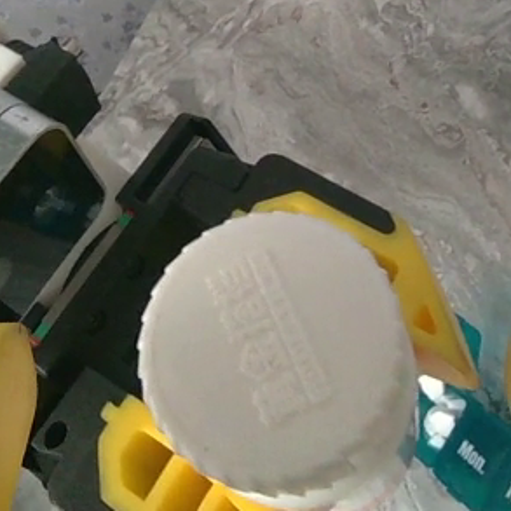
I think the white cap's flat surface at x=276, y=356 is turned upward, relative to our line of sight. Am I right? yes
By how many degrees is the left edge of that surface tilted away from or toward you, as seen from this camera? away by 3 degrees
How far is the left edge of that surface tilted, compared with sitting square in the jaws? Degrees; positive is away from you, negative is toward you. 3
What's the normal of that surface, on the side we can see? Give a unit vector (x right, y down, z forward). (-0.08, -0.38, -0.92)
